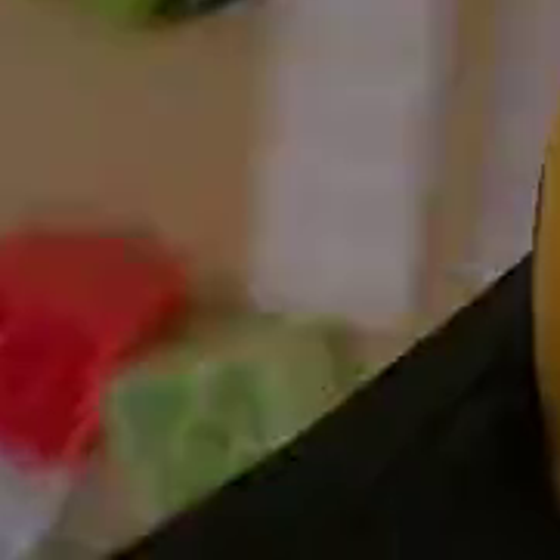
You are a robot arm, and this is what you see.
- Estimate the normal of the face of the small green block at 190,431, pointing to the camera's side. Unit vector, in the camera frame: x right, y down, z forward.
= (-0.56, 0.46, -0.69)
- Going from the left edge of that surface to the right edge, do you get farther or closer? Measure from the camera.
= Closer.
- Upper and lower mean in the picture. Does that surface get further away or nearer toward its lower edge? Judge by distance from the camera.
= Further away.
